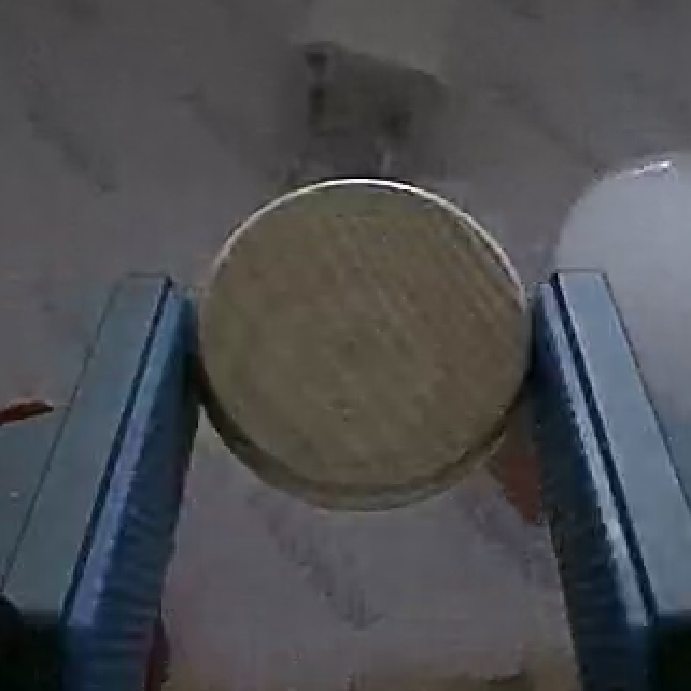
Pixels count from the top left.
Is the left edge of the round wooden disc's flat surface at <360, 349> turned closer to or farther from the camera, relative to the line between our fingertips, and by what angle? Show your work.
Normal (right, down, forward): [-0.04, -0.33, -0.94]
Line between the fingertips: [1.00, 0.00, 0.00]
Result: farther by 2 degrees
